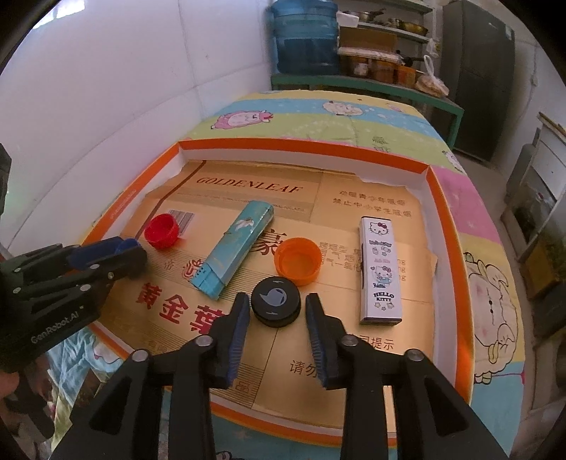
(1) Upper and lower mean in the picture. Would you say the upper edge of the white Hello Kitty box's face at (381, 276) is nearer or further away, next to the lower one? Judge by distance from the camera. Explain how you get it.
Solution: Normal (right, down, forward): (-0.10, -0.63, -0.77)
Result: Further away.
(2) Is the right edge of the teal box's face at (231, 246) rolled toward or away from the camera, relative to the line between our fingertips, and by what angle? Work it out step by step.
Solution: Normal (right, down, forward): (-0.08, -0.61, -0.79)
Line between the fingertips: (1.00, 0.00, 0.02)
Result: 6 degrees toward.
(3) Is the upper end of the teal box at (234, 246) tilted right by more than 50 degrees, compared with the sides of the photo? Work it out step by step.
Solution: Ends: upper (266, 201); lower (203, 292)
Result: No.
